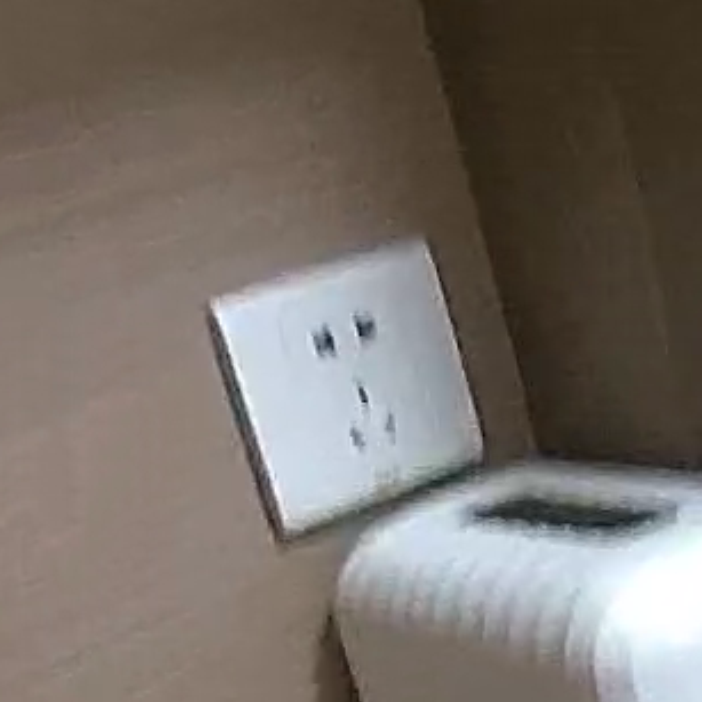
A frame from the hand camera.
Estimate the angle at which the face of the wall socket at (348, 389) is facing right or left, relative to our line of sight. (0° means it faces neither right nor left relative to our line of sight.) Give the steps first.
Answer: Normal (right, down, forward): [0.44, -0.05, -0.89]
Result: 26 degrees right
